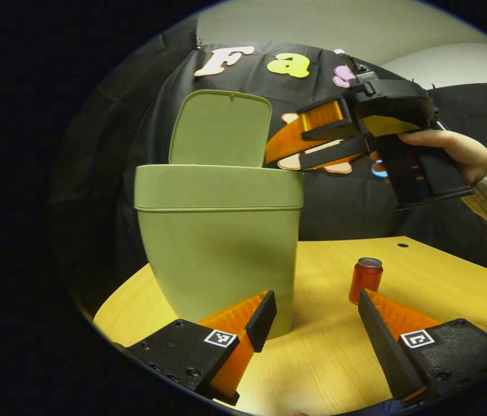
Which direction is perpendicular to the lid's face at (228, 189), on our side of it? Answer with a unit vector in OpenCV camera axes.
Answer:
[0.19, 0.23, -0.95]
